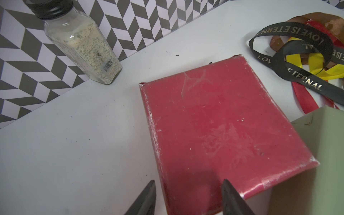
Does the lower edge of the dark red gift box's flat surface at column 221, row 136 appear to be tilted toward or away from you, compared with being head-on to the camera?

toward

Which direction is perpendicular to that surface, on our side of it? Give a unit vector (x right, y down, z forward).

x=-0.09, y=-0.52, z=-0.85

